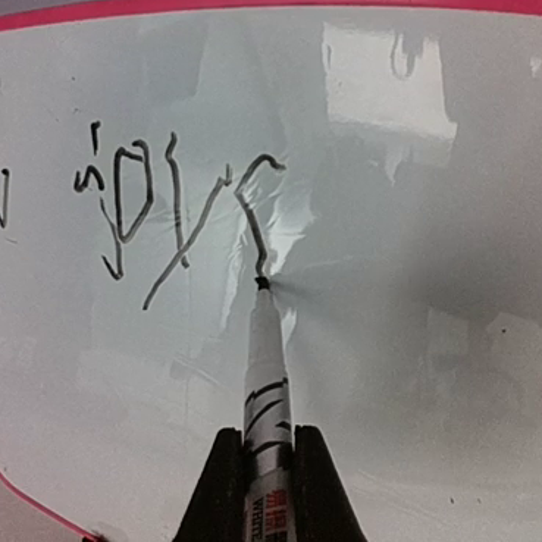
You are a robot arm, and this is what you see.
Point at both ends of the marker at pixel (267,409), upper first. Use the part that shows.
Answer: (265,276) and (269,541)
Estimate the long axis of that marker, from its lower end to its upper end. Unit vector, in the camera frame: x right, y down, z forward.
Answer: [-0.02, -0.44, 0.90]
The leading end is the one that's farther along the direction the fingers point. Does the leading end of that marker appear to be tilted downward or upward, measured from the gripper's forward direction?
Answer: downward
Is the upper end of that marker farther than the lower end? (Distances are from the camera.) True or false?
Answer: true
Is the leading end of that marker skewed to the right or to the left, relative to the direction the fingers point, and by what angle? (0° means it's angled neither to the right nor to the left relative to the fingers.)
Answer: 1 degree to the left
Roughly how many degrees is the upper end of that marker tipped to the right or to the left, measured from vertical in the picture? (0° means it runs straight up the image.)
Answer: 1 degree to the left
